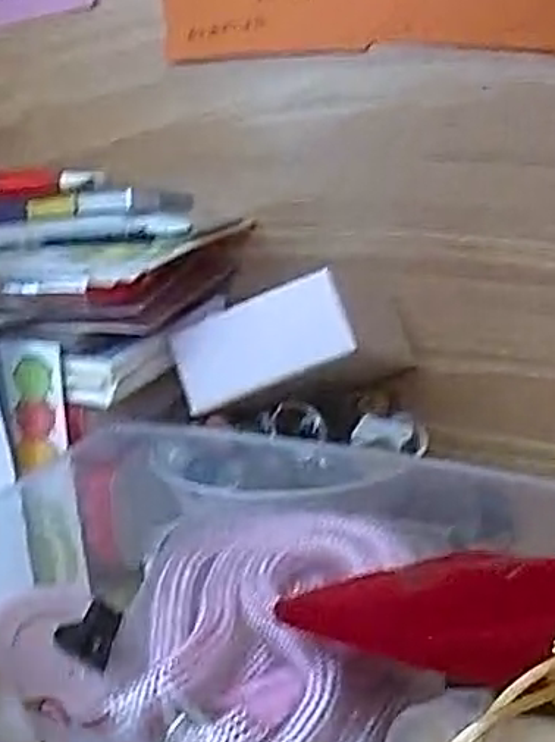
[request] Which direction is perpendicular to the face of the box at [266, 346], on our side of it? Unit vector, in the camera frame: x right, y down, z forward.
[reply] x=-0.41, y=0.02, z=-0.91
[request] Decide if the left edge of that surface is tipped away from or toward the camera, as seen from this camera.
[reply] Away.
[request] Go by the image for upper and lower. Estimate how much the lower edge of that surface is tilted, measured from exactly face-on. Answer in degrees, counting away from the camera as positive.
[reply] 0
